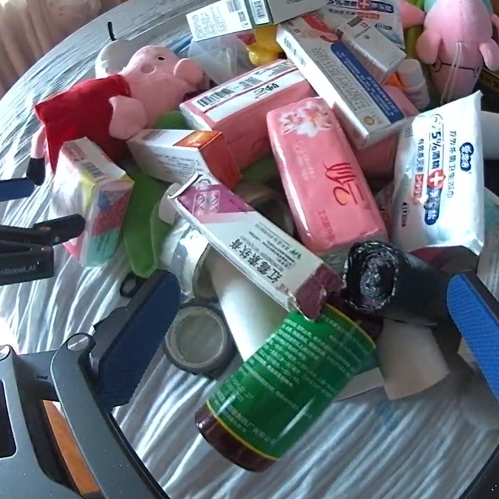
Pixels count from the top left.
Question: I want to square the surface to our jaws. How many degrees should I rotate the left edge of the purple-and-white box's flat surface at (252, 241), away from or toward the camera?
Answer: turn it 4° toward the camera

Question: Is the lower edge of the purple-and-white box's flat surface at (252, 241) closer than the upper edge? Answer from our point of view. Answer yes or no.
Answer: yes

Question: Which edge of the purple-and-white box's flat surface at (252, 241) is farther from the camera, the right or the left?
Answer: the left edge

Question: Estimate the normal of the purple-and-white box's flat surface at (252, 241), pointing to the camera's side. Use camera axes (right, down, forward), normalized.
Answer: x=-0.23, y=-0.44, z=-0.87

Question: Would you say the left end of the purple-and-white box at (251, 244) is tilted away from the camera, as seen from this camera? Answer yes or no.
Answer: yes

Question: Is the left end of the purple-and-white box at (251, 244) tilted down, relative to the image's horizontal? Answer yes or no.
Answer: no

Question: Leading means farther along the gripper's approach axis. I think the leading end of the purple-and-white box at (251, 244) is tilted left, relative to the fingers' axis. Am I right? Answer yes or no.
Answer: yes

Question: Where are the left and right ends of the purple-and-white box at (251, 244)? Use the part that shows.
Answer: (178, 180) and (327, 303)

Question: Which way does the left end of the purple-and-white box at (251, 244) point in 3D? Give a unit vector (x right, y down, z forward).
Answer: x=-0.68, y=-0.57, z=0.46

